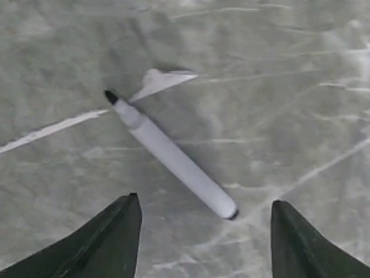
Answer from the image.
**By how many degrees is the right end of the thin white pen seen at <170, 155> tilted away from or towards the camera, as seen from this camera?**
Away from the camera by 35 deg

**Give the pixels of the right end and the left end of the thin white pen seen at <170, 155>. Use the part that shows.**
<235, 217> and <104, 92>

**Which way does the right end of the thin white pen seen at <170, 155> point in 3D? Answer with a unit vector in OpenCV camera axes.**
[0.58, 0.60, 0.56]

